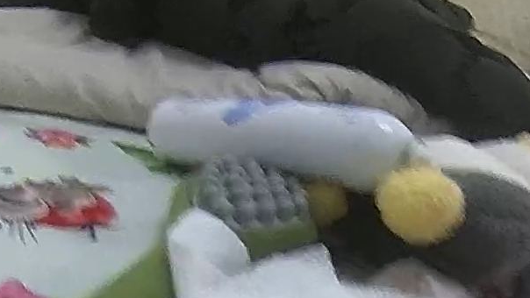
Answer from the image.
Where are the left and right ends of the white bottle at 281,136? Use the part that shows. 148,125 and 413,158
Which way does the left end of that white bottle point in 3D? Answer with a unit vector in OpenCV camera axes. [-0.83, -0.11, 0.54]
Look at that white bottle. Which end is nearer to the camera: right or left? right
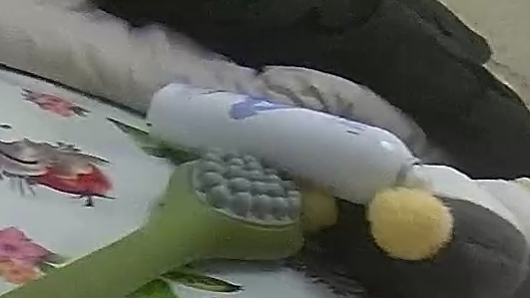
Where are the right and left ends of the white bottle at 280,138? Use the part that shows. 409,180 and 149,105
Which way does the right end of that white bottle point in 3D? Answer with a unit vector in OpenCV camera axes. [0.82, 0.25, -0.51]
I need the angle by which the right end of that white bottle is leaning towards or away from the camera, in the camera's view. towards by 31 degrees
